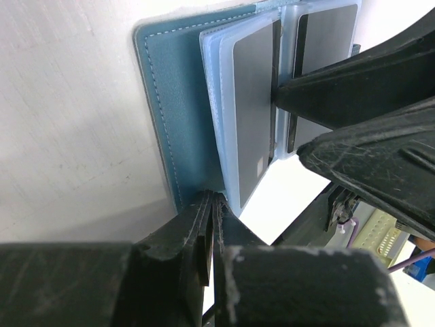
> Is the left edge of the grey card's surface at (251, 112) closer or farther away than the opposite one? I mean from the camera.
Closer
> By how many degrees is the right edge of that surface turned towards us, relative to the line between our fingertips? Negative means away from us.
-59
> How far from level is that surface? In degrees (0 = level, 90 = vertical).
15 deg
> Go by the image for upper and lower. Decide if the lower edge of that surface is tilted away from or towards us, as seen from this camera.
Away
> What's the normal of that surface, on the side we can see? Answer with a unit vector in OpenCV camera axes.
x=0.84, y=0.25, z=-0.47
